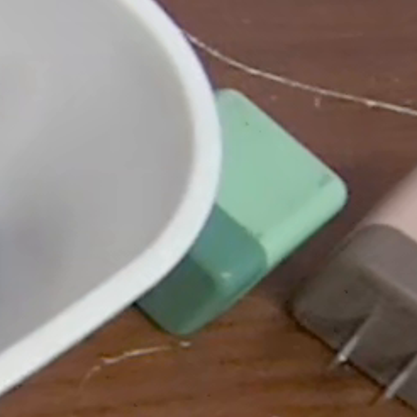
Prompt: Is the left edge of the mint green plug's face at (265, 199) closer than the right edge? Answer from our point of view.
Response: Yes

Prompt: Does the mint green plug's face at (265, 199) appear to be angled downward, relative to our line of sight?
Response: No

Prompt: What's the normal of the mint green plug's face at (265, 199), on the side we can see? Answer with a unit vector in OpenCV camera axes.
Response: x=0.46, y=-0.54, z=-0.70

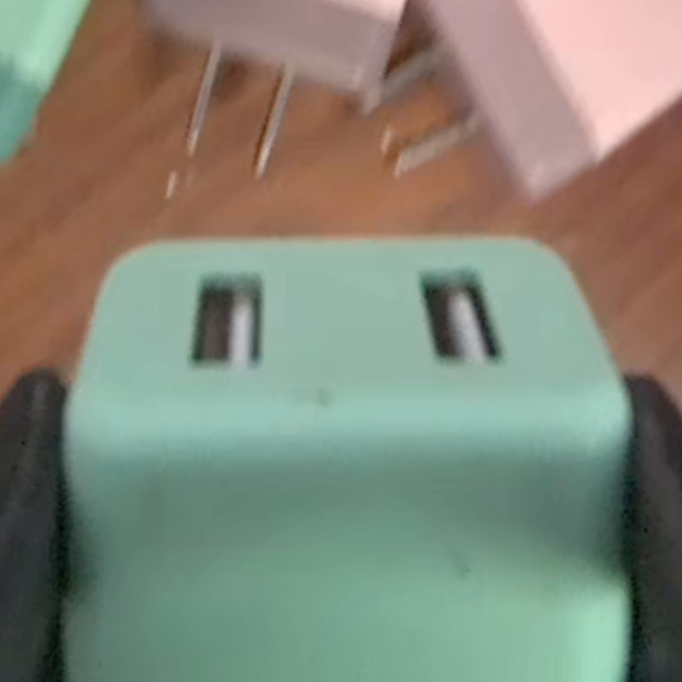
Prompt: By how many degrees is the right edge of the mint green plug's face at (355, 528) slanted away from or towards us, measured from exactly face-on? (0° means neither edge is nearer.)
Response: 5 degrees away

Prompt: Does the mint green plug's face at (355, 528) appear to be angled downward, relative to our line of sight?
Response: Yes

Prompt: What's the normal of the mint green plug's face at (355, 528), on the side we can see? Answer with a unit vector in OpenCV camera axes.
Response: x=0.06, y=0.47, z=-0.88

